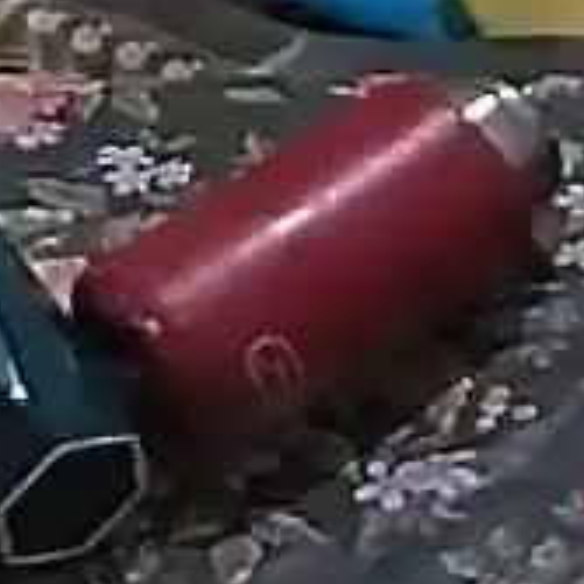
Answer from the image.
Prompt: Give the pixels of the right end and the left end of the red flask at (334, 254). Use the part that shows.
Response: (535, 104) and (130, 396)

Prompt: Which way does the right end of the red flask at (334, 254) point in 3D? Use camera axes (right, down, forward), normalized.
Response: x=0.72, y=-0.56, z=0.41

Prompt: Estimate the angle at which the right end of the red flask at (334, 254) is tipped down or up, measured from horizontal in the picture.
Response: Up by 36 deg.

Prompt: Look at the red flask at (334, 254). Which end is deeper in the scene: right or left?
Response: The right end.

